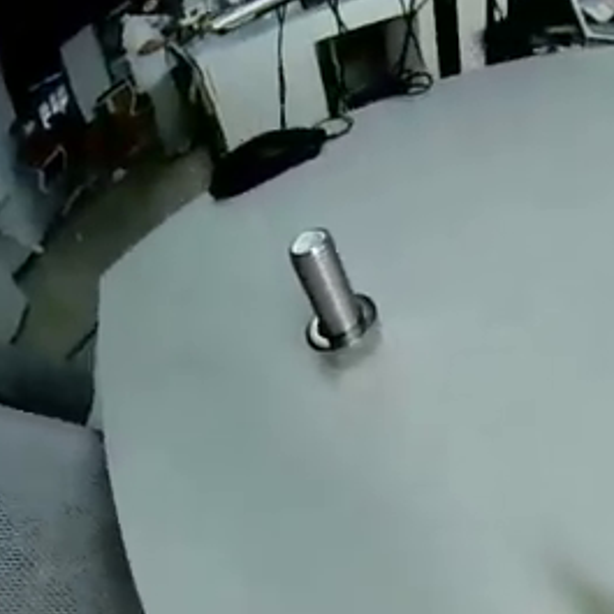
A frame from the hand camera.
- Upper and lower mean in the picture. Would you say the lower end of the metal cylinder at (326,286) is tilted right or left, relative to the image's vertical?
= Right.
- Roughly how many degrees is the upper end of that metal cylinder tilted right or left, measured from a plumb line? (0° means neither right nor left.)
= 1° right.
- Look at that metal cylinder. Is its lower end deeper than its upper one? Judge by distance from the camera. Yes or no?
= Yes.
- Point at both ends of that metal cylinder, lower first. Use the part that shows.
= (350,339) and (304,232)
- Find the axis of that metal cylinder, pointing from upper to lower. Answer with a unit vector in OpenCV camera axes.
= x=0.39, y=0.73, z=0.56
